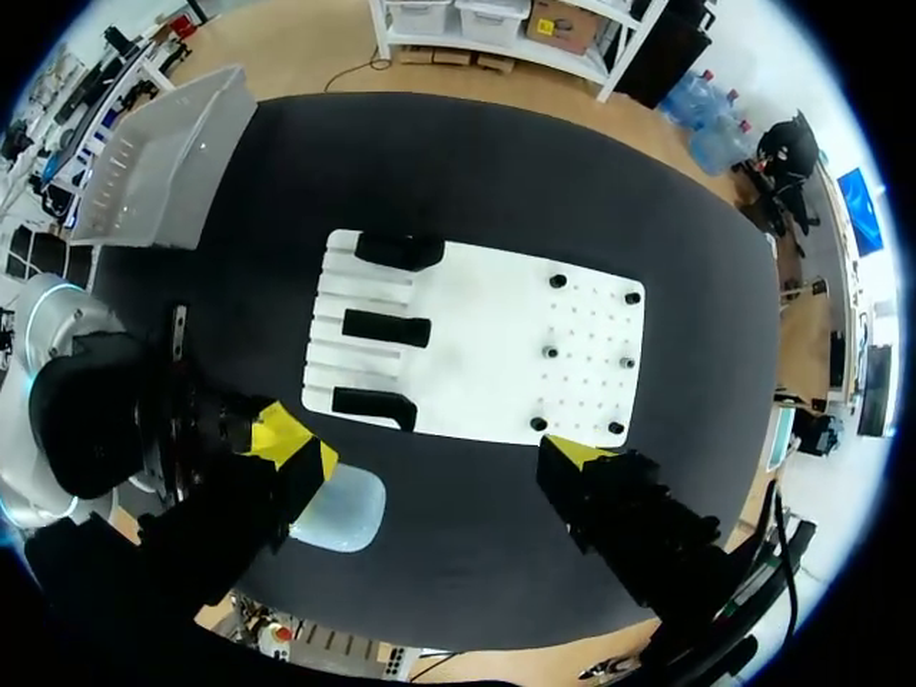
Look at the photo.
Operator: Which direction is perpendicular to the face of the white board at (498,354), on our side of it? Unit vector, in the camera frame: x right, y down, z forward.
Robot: (0.06, -0.01, -1.00)
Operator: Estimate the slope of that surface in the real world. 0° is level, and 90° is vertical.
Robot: 0 degrees
